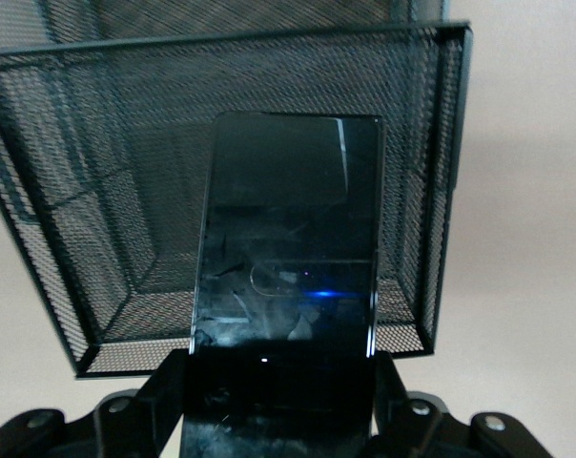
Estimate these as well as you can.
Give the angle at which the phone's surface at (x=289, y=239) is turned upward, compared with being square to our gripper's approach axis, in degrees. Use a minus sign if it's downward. 12
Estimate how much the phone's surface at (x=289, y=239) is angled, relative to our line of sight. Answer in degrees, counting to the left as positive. 5
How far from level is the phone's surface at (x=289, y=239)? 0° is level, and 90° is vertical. 31 degrees.
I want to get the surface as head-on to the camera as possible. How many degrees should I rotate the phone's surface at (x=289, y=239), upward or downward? Turn it 3 degrees down.
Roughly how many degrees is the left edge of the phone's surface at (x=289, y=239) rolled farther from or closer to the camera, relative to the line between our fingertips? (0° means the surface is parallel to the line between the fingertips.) 3 degrees farther.
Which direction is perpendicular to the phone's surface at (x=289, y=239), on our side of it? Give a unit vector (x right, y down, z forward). (-0.10, -0.09, -0.99)
